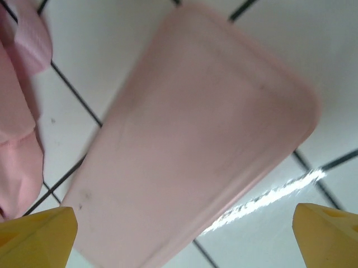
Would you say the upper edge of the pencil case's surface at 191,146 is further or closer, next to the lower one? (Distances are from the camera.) Closer
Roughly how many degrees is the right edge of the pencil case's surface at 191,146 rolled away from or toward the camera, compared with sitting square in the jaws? Toward the camera by 18°
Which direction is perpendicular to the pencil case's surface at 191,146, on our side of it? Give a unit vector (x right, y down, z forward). x=-0.32, y=0.27, z=-0.91
